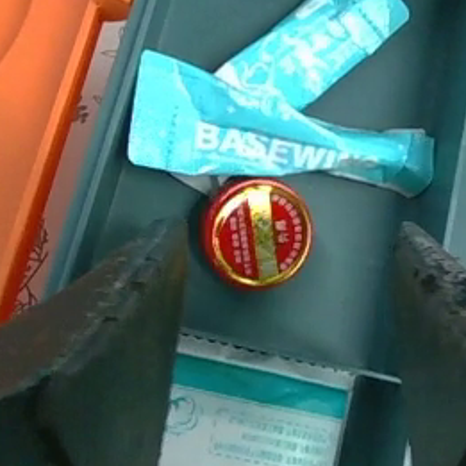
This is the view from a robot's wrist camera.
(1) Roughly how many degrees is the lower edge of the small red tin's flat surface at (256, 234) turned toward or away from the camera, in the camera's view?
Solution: 0°.
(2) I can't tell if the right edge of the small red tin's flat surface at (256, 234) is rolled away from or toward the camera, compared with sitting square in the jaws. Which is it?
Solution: Away.
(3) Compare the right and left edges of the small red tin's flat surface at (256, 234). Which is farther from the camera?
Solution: Right.
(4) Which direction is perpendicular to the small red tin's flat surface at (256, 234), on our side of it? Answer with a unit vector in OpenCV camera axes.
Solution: x=0.22, y=0.00, z=-0.98
